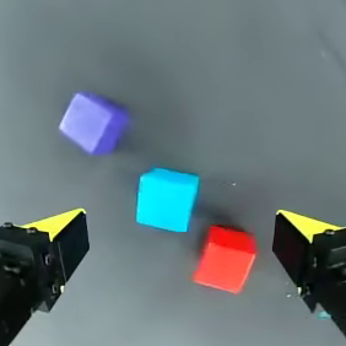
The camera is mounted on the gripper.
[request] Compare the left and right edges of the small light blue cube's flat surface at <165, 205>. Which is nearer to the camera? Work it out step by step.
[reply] Normal (right, down, forward): [-0.12, 0.16, -0.98]
Result: The right edge.
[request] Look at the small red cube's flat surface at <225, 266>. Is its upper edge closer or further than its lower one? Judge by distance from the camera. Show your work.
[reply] Normal (right, down, forward): [-0.18, 0.15, -0.97]
Result: Closer.
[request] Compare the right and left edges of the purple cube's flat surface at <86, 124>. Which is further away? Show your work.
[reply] Normal (right, down, forward): [-0.19, 0.16, -0.97]
Result: The left edge.
